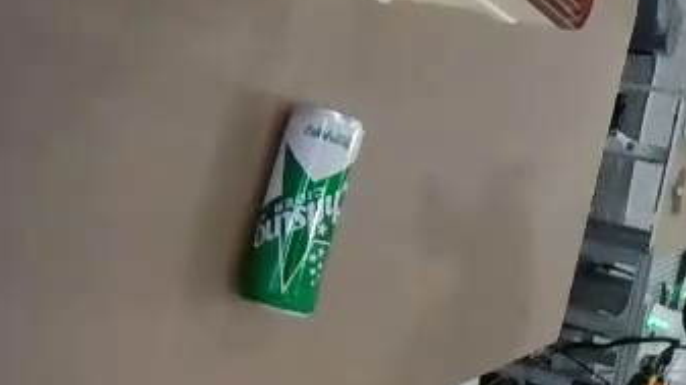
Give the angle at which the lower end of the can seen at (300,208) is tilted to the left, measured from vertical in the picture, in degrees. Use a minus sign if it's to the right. 17
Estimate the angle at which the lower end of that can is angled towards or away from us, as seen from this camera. 3 degrees away from us
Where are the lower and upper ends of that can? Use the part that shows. (272,308) and (333,109)
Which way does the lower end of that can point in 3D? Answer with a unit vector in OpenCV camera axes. x=-0.31, y=0.95, z=0.01
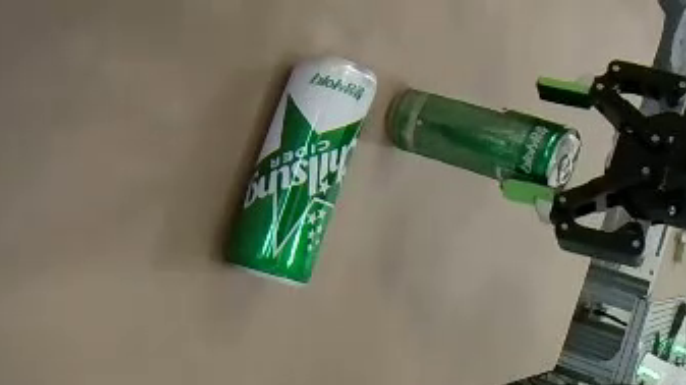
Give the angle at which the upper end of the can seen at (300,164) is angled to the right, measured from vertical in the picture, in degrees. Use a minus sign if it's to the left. 20
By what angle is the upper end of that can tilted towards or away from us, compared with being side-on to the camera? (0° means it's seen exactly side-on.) 3 degrees away from us
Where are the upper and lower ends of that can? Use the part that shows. (342,58) and (262,272)
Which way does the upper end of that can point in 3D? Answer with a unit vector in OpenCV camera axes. x=0.33, y=-0.94, z=0.03
